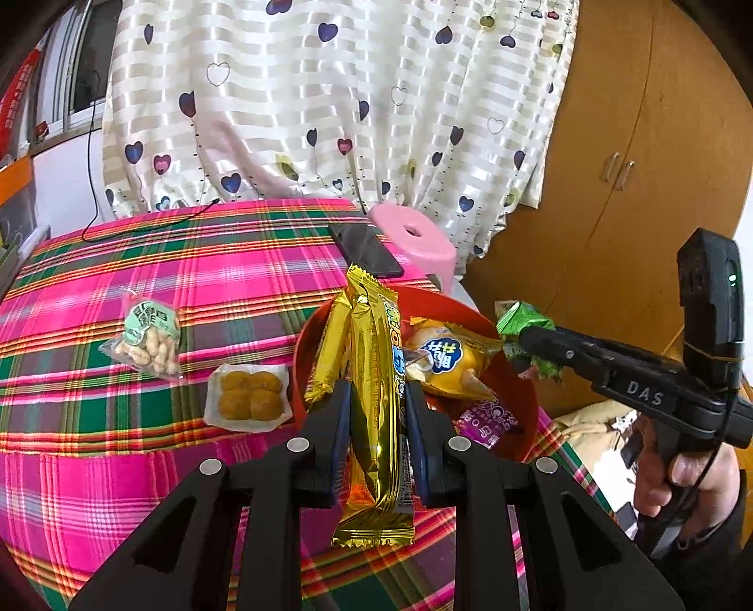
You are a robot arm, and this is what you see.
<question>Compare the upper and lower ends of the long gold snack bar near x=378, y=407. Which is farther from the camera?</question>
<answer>upper</answer>
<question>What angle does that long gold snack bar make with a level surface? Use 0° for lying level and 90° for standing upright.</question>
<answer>11 degrees</answer>
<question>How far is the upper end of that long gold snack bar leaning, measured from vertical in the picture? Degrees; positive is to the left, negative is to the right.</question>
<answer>2</answer>
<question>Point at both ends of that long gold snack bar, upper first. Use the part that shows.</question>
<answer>x=373, y=265 and x=383, y=546</answer>
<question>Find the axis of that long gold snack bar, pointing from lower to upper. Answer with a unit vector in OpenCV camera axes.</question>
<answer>x=-0.03, y=-0.77, z=0.63</answer>
